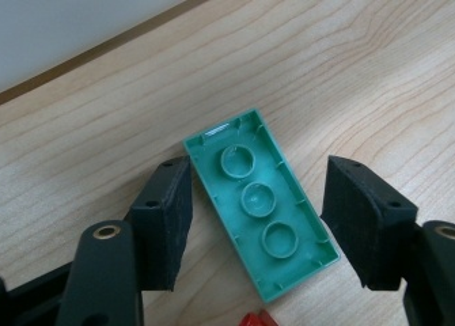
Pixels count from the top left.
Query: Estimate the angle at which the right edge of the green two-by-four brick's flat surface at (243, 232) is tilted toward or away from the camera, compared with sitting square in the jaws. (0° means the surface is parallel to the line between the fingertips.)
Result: 6 degrees away.
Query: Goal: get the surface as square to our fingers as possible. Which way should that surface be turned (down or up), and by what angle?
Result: Turn it 32 degrees down.
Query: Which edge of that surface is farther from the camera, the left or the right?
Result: Right.
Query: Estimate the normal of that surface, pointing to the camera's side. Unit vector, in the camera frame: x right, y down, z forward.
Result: [0.10, -0.25, -0.96]
